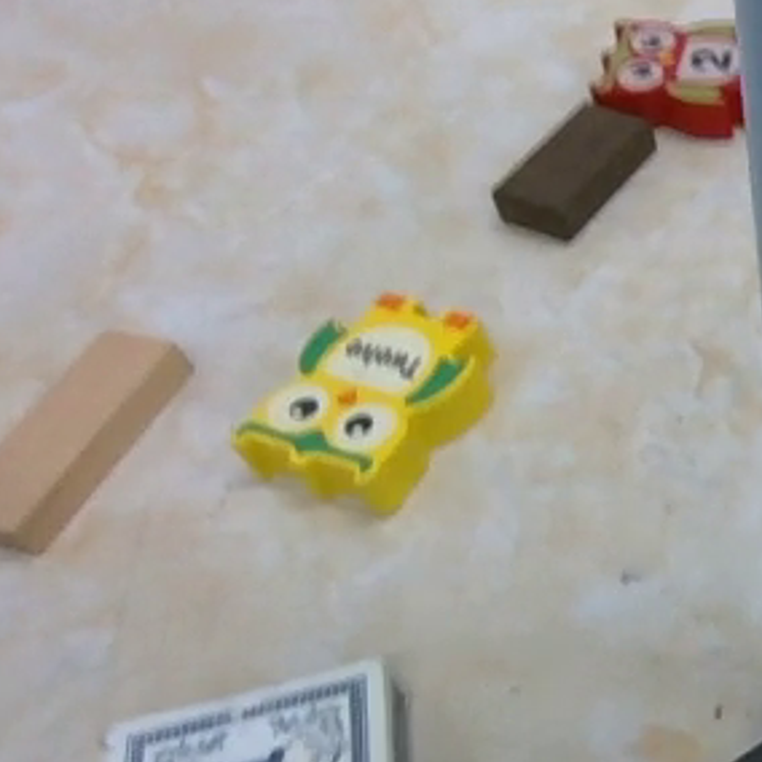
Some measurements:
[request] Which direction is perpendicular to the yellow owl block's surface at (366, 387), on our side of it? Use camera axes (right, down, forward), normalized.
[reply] [-0.32, -0.65, -0.69]
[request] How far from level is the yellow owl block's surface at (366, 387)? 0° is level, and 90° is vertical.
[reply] 1 deg.
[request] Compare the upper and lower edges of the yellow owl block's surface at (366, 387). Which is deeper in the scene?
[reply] Upper.
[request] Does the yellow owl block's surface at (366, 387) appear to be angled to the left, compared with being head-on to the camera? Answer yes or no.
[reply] Yes.
